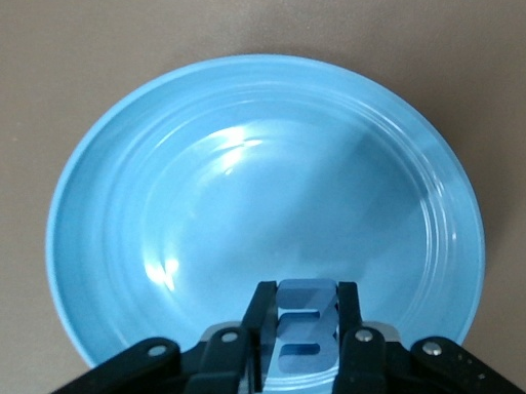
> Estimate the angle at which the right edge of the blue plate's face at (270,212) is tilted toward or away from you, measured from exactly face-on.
toward by 7 degrees
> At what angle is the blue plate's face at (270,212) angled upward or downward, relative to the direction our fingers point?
down by 7 degrees
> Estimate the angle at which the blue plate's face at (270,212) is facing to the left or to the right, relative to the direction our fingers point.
right by 1 degree
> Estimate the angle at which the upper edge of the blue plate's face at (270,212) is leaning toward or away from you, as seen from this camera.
toward by 21 degrees
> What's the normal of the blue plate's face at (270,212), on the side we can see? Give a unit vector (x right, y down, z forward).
x=-0.14, y=0.31, z=-0.94
